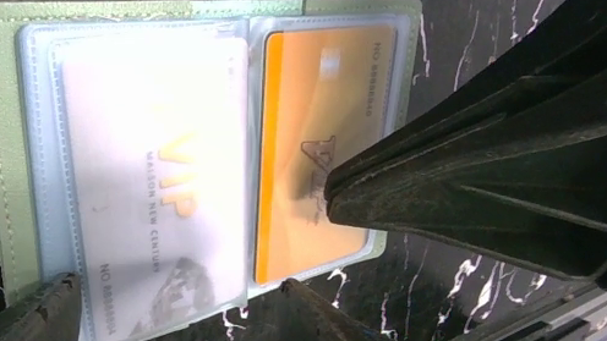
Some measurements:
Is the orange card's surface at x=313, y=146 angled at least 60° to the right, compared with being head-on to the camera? No
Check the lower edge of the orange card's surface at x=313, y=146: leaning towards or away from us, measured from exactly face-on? Away from us
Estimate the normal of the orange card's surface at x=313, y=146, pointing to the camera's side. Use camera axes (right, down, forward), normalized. x=0.68, y=0.26, z=-0.68
